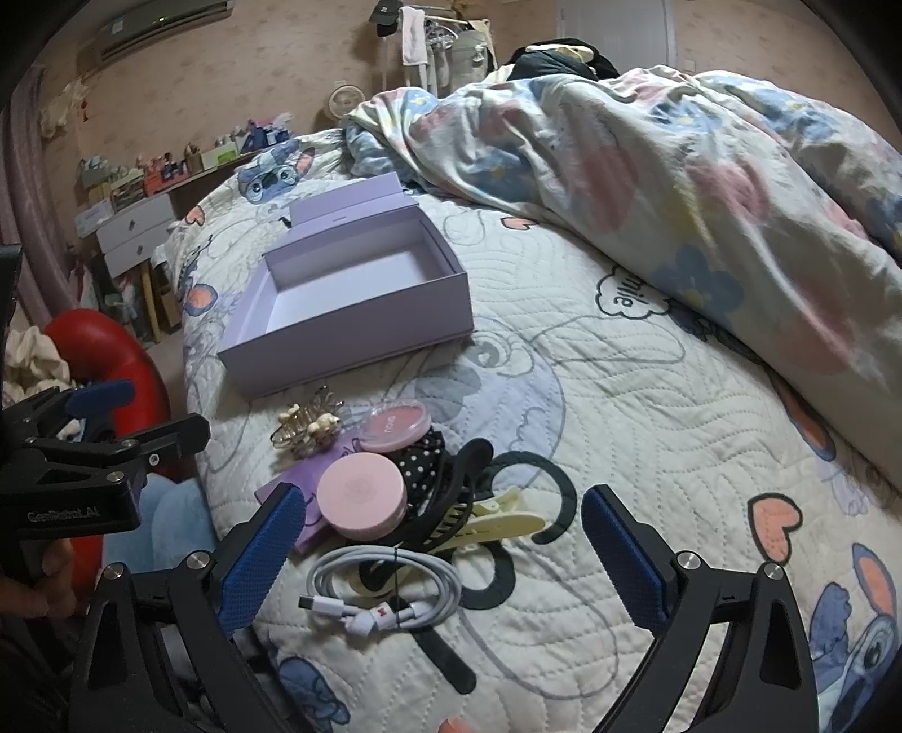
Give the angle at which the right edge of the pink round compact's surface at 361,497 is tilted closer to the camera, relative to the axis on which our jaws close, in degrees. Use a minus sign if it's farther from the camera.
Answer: 4
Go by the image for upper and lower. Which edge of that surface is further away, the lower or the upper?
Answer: Upper
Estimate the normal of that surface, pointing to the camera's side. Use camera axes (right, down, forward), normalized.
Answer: x=-0.05, y=-0.76, z=-0.65
